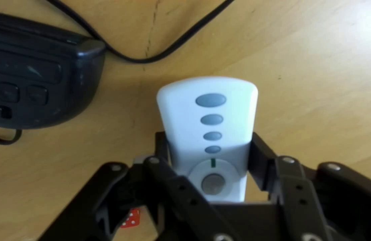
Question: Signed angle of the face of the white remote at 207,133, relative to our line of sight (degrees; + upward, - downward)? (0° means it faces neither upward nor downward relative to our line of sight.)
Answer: -17

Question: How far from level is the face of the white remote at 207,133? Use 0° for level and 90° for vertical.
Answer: 5 degrees

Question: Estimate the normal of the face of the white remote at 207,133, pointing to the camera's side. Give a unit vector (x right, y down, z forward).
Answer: x=0.07, y=0.24, z=-0.97

